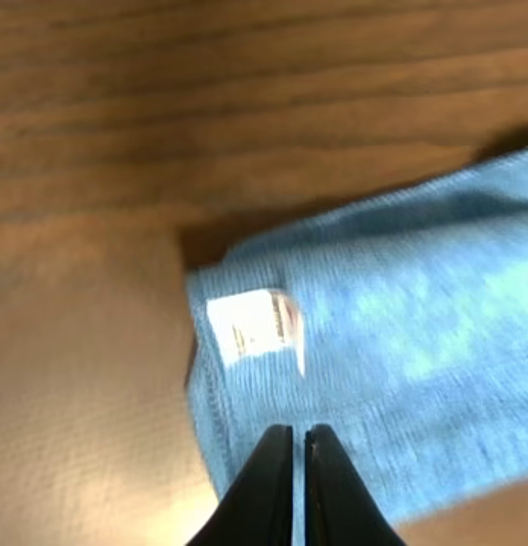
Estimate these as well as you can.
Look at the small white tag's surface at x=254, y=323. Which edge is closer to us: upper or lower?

the upper edge

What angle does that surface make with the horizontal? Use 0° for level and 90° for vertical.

15 deg

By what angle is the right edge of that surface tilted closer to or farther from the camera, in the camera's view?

8 deg farther from the camera

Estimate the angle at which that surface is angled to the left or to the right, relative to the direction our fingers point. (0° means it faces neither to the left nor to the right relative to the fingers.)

11 deg to the right

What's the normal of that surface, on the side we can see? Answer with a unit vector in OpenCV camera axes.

x=0.14, y=0.33, z=-0.93

